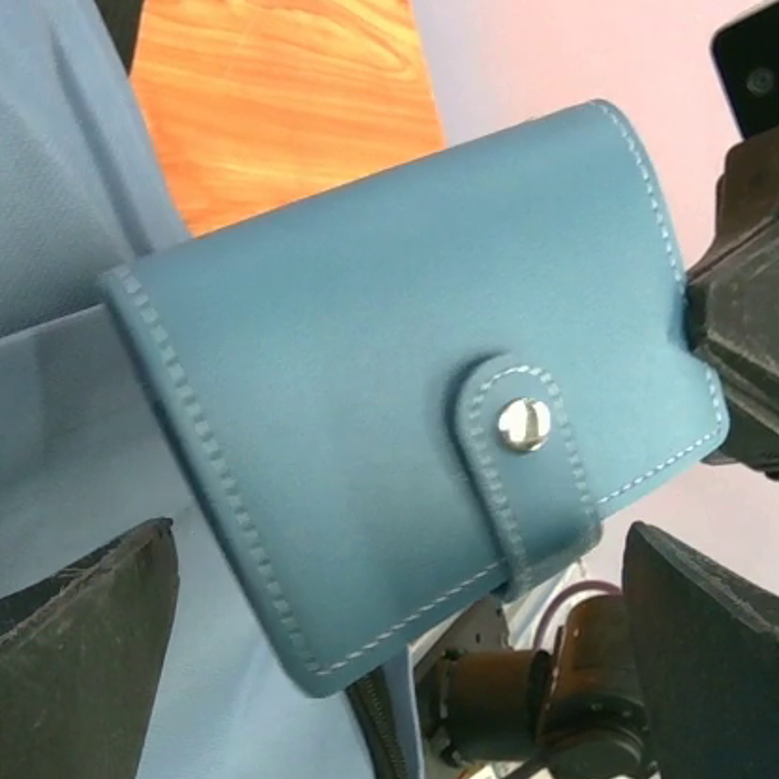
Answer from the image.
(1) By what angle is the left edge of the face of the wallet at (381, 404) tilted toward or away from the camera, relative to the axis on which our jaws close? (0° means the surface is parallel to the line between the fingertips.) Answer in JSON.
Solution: {"direction": "toward", "degrees": 21}
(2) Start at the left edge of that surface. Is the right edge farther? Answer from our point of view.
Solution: yes
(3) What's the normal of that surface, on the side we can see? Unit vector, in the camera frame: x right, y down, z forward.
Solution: [0.34, -0.08, -0.94]
